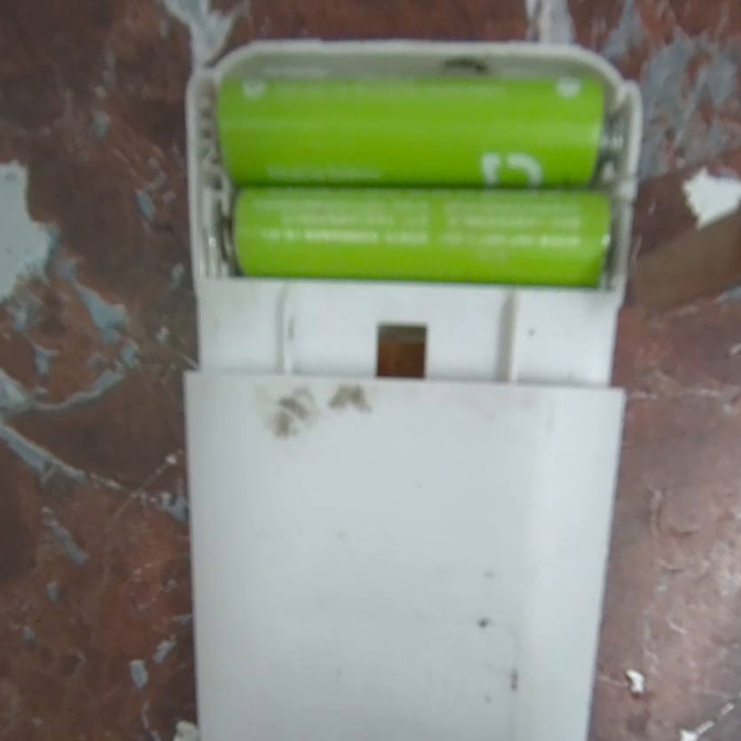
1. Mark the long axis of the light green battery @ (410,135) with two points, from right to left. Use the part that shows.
(605,132) and (219,138)
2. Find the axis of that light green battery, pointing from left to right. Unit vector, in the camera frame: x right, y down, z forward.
x=1.00, y=0.00, z=-0.10
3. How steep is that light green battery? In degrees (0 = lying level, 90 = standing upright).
0°
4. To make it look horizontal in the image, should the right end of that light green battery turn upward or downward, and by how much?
turn it downward by 1°
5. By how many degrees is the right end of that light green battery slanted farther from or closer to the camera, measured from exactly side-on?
closer to the camera by 2°
